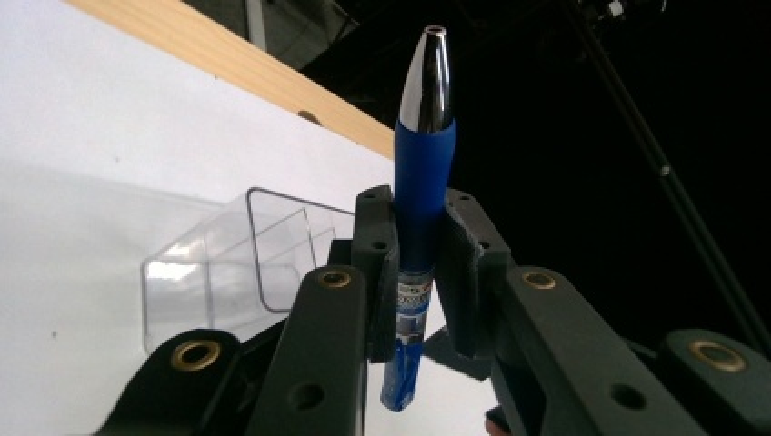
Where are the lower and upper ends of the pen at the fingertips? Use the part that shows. (405, 411) and (433, 25)
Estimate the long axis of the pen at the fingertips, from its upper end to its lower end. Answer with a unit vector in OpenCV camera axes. (-0.02, 0.86, 0.51)
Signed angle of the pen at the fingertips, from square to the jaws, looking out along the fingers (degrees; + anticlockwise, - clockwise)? -1
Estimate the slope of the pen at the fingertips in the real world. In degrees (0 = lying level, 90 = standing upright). 36°
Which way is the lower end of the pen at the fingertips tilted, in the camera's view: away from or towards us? away
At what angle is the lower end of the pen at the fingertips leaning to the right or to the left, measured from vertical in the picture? left by 4°
